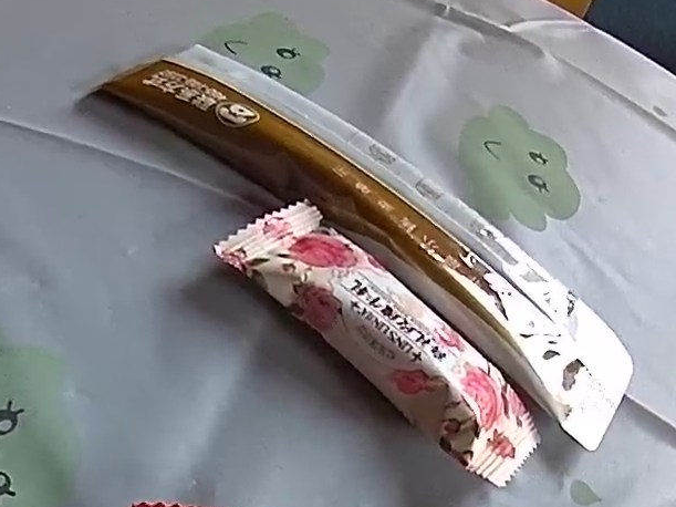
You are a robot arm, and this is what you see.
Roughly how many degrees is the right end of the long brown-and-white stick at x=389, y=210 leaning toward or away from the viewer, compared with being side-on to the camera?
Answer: toward by 15 deg
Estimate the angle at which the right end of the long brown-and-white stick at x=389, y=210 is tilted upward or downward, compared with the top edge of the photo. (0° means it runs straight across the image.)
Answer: down by 35 deg
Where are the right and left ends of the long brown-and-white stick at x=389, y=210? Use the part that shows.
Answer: x=627, y=411 and x=121, y=52
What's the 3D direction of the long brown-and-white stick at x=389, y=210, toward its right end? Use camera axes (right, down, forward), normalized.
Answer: [0.78, 0.58, -0.24]
